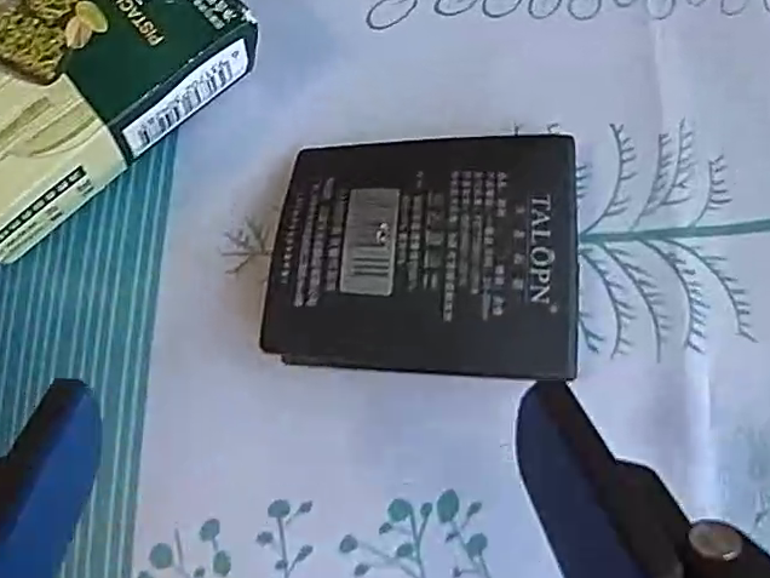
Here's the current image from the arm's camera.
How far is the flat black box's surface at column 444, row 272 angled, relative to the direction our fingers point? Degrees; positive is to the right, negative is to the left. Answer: -11
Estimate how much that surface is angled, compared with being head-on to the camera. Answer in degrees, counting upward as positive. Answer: 16
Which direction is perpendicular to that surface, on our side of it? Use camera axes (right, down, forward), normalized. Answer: x=-0.06, y=-0.25, z=-0.97
